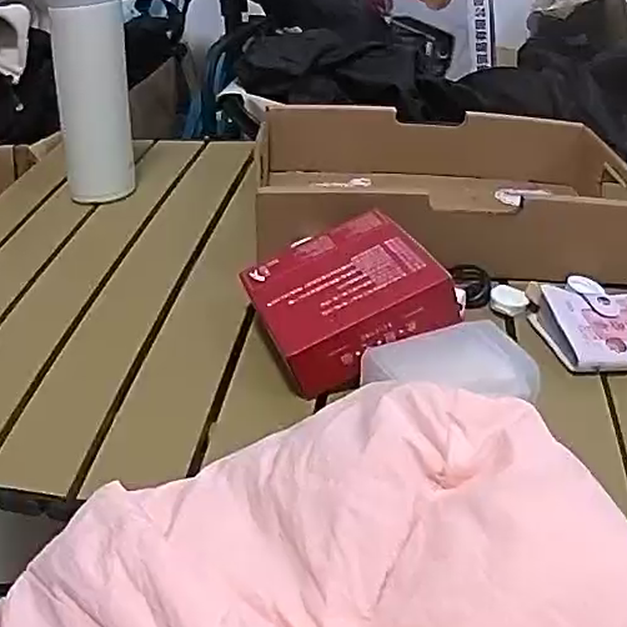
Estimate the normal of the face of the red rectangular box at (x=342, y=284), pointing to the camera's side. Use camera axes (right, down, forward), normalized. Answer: [-0.30, -0.74, -0.60]
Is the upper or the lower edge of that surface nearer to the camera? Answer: Lower.
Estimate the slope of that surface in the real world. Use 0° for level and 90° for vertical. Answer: 20°.
